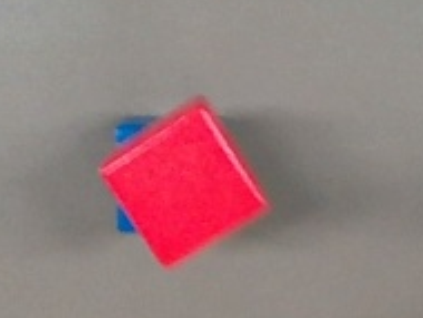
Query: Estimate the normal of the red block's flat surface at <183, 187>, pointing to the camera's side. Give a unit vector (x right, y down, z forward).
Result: (-0.04, 0.14, -0.99)
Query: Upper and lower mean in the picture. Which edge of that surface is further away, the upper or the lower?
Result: The lower edge.
